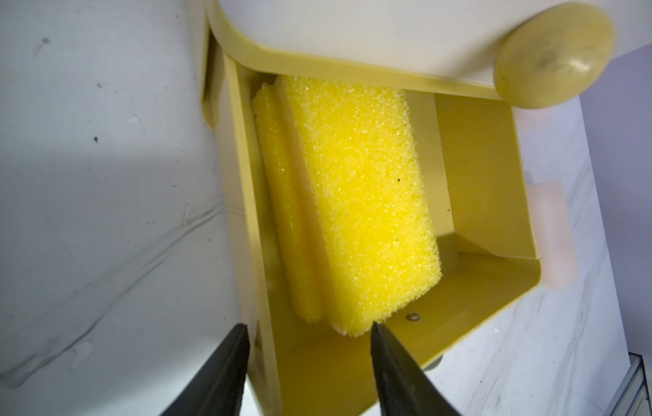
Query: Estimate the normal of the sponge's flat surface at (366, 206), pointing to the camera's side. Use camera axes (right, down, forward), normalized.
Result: [0.50, -0.07, -0.86]
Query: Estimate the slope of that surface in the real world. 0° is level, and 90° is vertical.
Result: 2 degrees
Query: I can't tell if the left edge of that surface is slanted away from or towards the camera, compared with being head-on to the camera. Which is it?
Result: towards
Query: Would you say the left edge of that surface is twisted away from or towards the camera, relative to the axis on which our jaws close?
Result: towards
